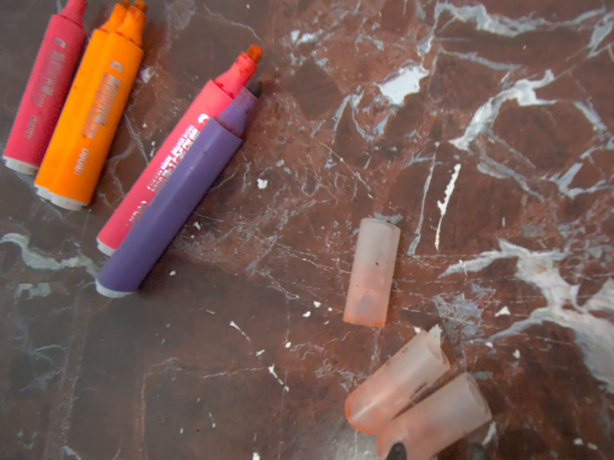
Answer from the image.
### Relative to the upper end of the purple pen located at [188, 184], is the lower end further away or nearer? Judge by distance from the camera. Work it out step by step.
Ends: lower [109, 297]; upper [259, 83]
Axis, upper to lower (right, down, forward): (-0.59, 0.78, 0.19)
Result: further away

